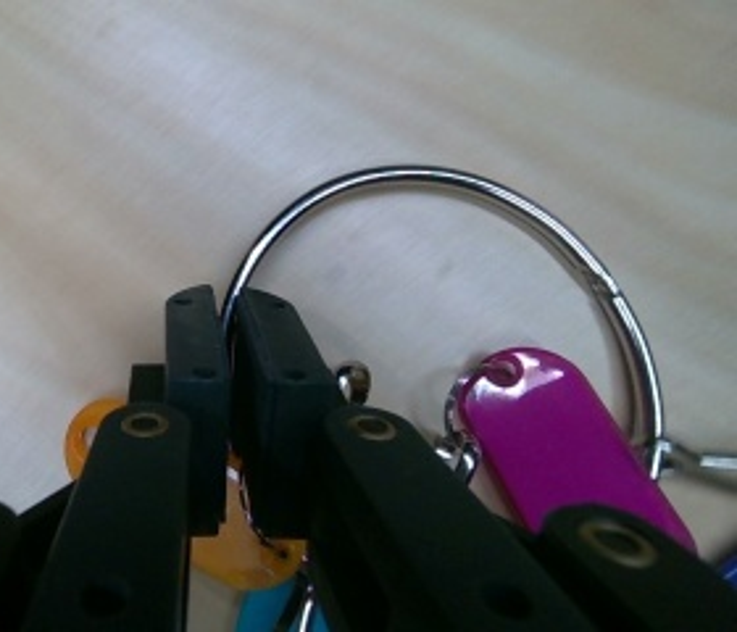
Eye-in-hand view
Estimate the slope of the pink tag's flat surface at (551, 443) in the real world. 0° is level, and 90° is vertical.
6°
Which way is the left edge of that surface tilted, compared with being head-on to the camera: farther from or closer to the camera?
closer
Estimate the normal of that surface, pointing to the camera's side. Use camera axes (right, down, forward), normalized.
[0.21, -0.12, -0.97]
